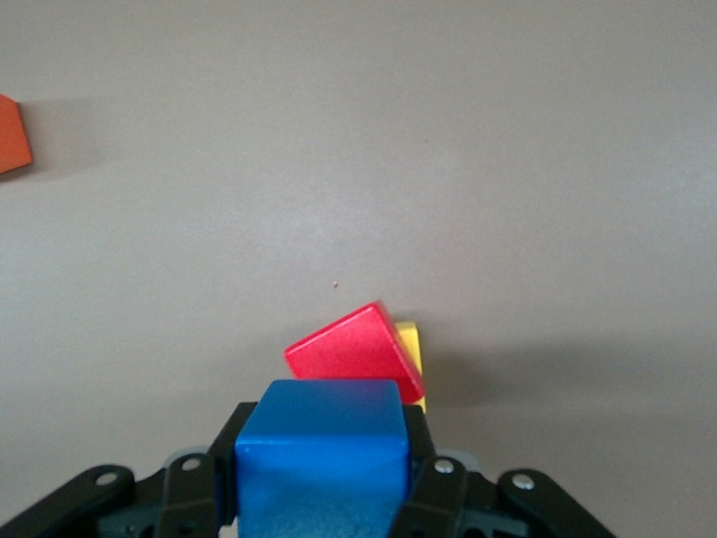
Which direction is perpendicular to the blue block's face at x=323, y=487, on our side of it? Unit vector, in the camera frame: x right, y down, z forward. [-0.02, 0.08, -1.00]
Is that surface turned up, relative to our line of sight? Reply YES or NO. NO
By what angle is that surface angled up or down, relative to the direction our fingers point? 2° up.
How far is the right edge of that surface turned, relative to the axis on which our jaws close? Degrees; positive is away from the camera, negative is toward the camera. -1
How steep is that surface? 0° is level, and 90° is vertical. 8°.
